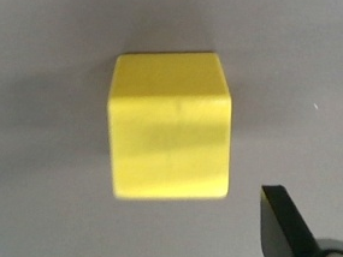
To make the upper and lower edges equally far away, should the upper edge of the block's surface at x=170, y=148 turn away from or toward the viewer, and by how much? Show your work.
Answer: Normal (right, down, forward): (0.00, 0.48, -0.88)
Result: Turn it 31 degrees away from the viewer
